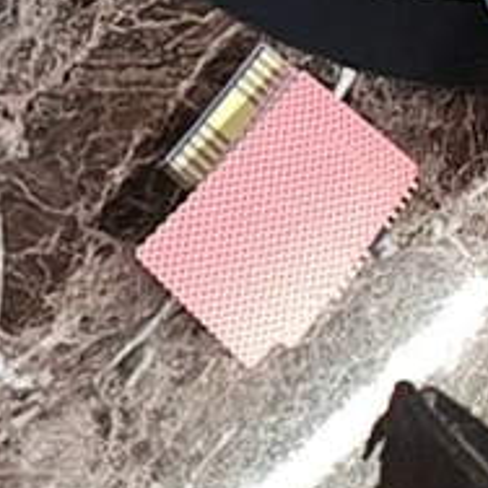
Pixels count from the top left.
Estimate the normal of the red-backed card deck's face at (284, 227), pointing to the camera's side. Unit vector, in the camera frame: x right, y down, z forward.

(0.27, -0.06, -0.96)

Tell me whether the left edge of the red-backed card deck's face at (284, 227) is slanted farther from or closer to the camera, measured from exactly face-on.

Closer.

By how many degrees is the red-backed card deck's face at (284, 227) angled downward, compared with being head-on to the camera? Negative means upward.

-5

